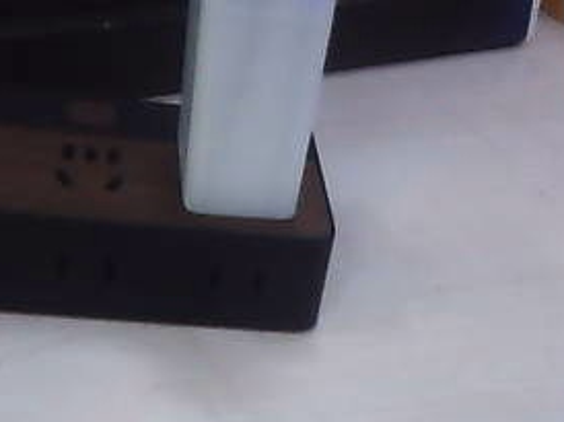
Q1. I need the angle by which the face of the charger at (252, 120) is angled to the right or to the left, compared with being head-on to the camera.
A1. 3° to the right

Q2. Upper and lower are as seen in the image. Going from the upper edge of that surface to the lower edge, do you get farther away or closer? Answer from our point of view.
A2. farther away

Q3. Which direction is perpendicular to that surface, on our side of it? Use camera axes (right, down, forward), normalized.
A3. (0.08, 0.52, -0.85)

